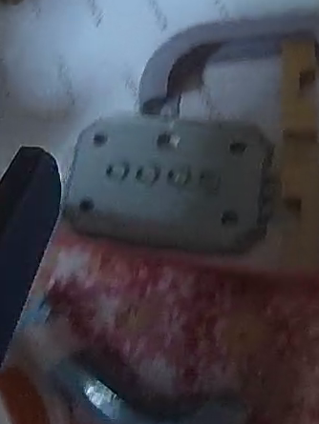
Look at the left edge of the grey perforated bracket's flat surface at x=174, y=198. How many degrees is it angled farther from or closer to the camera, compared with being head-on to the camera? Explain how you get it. Normal (right, down, forward): x=-0.23, y=-0.28, z=-0.93
Result: 13 deg farther from the camera
